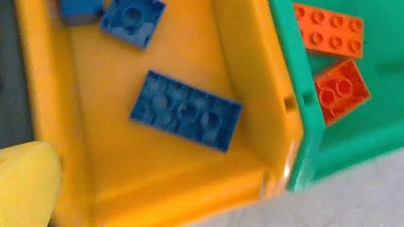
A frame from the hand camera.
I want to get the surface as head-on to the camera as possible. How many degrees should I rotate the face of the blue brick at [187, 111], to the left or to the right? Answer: turn it left by 7 degrees
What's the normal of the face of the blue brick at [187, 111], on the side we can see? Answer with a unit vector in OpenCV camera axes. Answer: (0.16, 0.02, -0.99)
